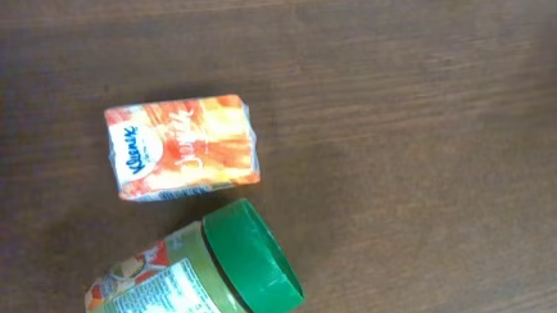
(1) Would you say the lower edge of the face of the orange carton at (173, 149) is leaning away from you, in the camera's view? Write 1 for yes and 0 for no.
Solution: 0
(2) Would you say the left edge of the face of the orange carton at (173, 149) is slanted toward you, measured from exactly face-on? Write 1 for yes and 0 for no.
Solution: 0
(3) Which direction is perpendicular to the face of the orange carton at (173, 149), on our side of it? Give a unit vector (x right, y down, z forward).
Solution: (-0.14, -0.18, -0.97)
